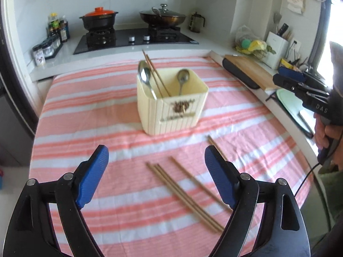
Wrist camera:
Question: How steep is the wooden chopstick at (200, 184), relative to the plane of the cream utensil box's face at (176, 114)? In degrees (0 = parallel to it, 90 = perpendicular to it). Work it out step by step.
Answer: Ends: left (170, 156); right (231, 211)
Axis, right to left (right, down, forward): [-0.71, -0.61, 0.36]
Other normal: [0.34, 0.76, -0.56]
Result: 64 degrees

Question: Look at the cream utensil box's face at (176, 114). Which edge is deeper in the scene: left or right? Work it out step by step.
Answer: Normal (right, down, forward): [0.34, 0.76, -0.56]
Result: Right

